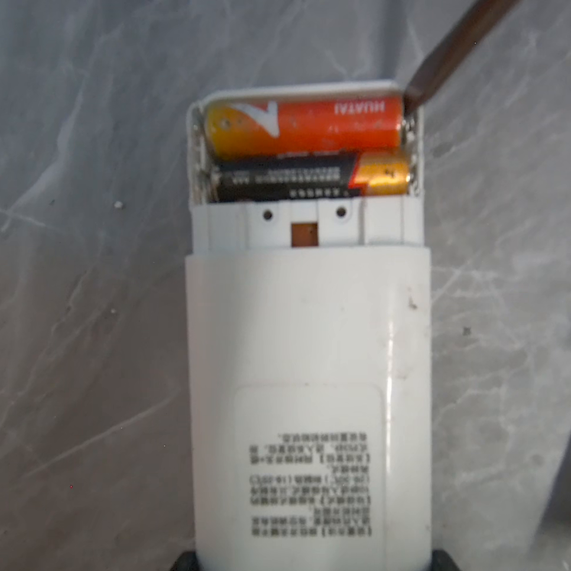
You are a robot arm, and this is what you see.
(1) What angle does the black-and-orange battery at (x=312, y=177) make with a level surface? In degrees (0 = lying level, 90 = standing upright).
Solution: 11 degrees
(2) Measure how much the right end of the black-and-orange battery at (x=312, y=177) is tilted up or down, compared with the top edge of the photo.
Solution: 3 degrees up
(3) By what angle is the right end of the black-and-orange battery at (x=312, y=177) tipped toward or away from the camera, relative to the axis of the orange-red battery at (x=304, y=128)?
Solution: 1 degree toward
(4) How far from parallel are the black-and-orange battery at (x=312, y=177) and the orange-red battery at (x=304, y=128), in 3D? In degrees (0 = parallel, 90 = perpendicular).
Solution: 1 degree
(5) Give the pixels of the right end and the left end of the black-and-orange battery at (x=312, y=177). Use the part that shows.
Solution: (x=411, y=172) and (x=213, y=183)
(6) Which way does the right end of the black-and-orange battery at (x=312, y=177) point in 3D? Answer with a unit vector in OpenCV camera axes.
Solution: [0.99, -0.04, -0.16]
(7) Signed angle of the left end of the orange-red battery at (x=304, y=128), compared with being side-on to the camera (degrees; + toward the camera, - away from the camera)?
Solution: -4
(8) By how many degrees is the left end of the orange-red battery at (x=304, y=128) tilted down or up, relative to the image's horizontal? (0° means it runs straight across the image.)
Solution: 3 degrees down
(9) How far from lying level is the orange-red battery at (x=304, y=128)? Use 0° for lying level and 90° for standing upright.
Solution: 12 degrees
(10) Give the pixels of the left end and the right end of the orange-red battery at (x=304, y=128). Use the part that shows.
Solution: (x=206, y=134) and (x=402, y=122)
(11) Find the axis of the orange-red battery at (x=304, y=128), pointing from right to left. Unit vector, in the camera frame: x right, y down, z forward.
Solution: [-0.99, 0.04, 0.13]
